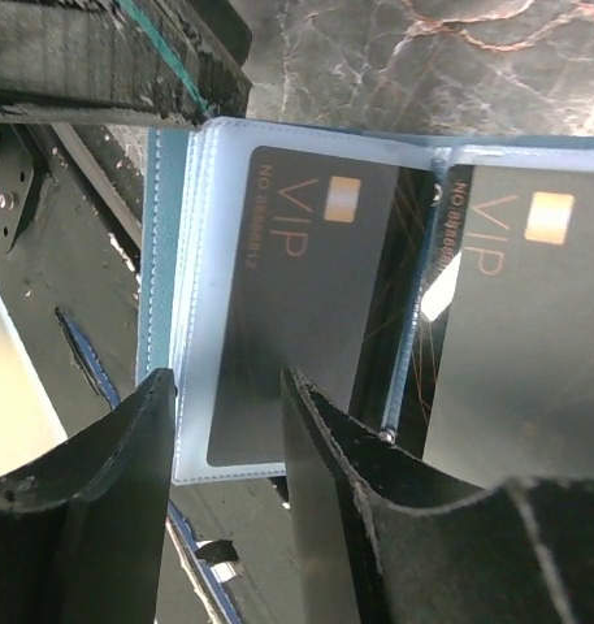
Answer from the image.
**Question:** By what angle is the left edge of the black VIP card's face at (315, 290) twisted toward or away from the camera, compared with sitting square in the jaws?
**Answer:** 20° toward

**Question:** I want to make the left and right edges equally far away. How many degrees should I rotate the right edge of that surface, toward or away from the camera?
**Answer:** turn it 29° toward the camera

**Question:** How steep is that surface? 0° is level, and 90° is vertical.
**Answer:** 67°

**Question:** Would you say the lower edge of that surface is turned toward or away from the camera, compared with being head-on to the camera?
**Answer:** away

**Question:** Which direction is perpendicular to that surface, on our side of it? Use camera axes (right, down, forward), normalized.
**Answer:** (0.44, 0.31, -0.84)

